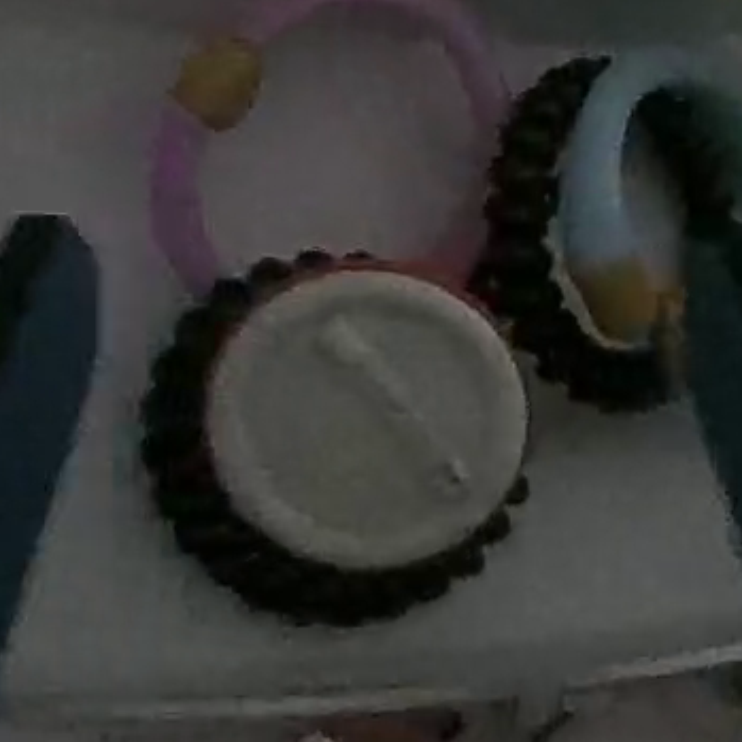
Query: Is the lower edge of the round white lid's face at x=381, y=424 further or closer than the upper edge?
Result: further
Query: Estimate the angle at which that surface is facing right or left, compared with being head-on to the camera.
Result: 2° right
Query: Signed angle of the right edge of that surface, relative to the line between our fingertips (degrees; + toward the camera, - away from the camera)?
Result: -1
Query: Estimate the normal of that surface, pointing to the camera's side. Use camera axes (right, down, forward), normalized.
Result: (0.03, 0.23, -0.97)
